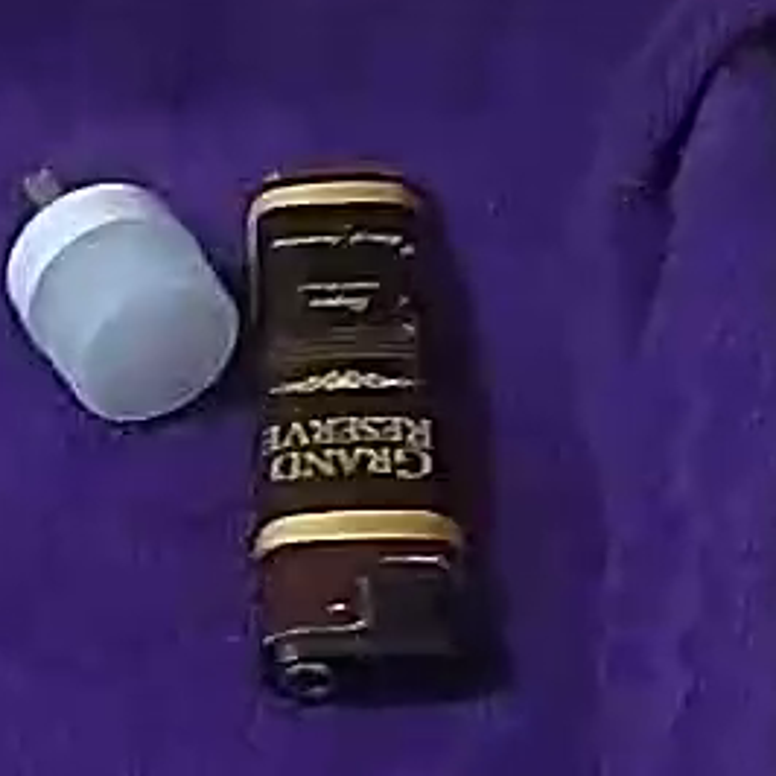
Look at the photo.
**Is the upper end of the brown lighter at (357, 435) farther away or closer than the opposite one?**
Farther away.

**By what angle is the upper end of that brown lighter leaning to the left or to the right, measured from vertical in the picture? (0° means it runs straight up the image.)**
Left by 3°.

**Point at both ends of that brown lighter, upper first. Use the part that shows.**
(343, 171) and (367, 699)

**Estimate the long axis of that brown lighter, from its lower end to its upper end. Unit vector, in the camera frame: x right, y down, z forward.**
(-0.04, -0.74, 0.67)

